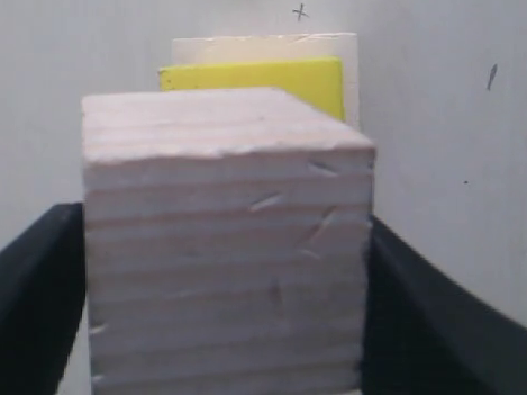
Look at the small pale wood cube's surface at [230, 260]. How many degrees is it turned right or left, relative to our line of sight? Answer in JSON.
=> {"direction": "right", "degrees": 15}
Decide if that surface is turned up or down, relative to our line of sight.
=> down
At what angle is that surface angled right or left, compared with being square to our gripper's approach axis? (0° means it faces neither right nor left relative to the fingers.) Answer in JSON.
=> {"direction": "right", "degrees": 12}
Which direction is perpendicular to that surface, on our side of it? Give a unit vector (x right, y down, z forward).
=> x=0.29, y=0.34, z=-0.89
